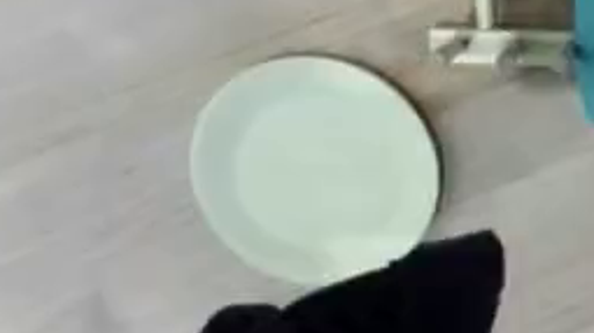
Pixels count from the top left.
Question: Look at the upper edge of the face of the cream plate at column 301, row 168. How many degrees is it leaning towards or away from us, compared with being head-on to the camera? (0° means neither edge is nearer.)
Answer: Towards by 17 deg.

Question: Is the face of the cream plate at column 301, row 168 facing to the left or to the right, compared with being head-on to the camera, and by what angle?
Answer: Left by 20 deg.

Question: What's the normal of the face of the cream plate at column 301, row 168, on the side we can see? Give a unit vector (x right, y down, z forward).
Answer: [-0.33, 0.27, -0.90]

